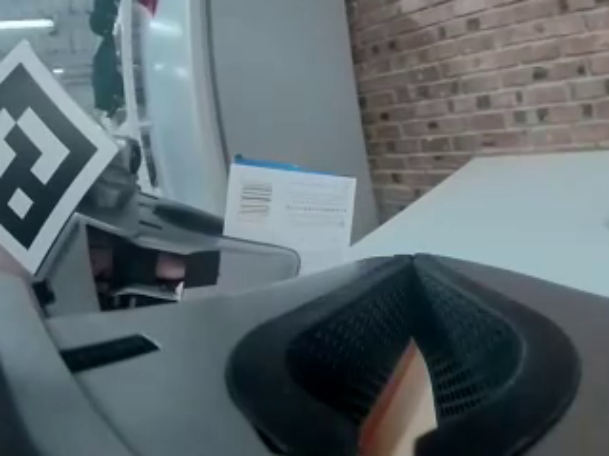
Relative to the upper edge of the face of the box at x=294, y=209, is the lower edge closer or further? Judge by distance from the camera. further
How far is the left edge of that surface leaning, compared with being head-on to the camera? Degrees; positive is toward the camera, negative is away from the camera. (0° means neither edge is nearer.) 11
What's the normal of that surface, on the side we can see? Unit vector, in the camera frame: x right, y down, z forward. (0.22, 0.22, -0.95)
